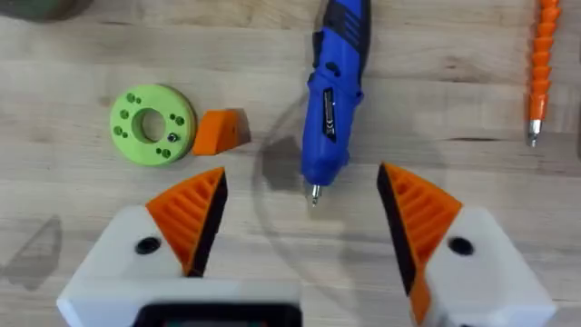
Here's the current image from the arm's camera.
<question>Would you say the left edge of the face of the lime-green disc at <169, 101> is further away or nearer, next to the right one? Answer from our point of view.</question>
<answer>further away</answer>
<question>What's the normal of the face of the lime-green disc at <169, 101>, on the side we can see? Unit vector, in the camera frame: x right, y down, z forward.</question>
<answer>[-0.07, 0.14, -0.99]</answer>
